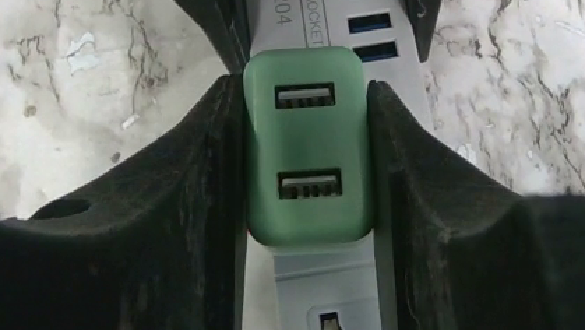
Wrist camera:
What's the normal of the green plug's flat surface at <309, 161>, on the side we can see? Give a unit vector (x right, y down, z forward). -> x=-0.05, y=-0.08, z=-1.00
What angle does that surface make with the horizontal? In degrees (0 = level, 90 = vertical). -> 5 degrees.
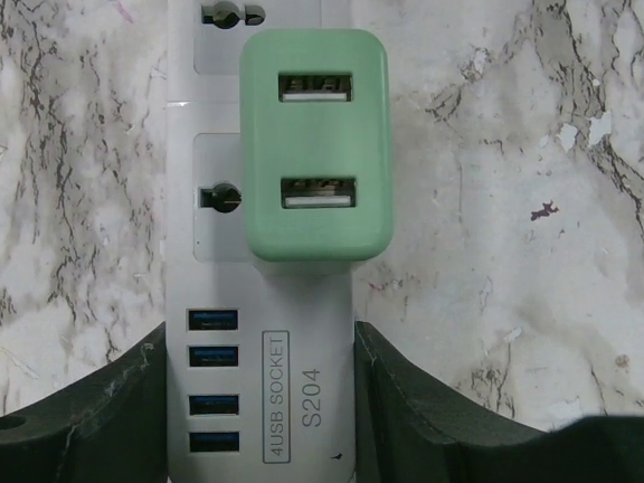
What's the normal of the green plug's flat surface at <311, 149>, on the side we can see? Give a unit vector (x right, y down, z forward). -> x=0.06, y=-0.12, z=-0.99
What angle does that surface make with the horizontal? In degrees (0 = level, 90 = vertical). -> 1 degree.
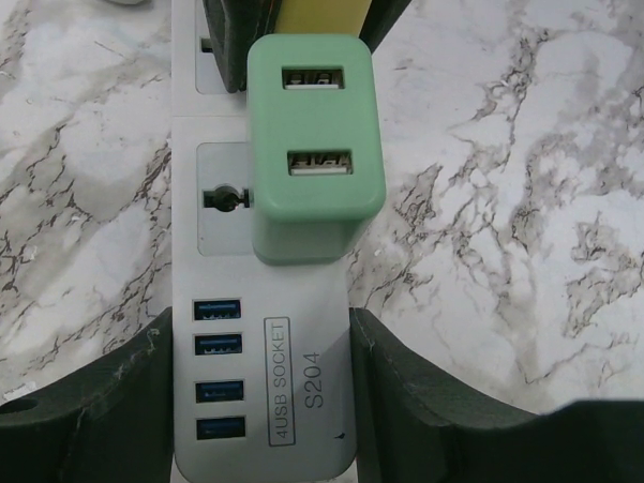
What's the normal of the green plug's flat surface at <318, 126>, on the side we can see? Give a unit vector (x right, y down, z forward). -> x=0.13, y=-0.23, z=-0.96
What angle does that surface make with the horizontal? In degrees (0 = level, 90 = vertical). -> 13 degrees.
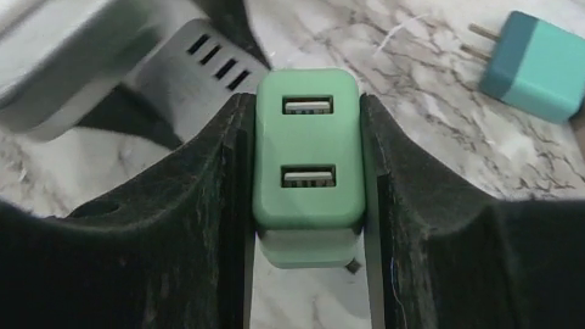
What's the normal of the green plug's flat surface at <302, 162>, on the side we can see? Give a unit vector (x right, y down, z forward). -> x=-0.06, y=-0.28, z=-0.96
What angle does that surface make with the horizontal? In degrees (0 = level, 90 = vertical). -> 6 degrees.
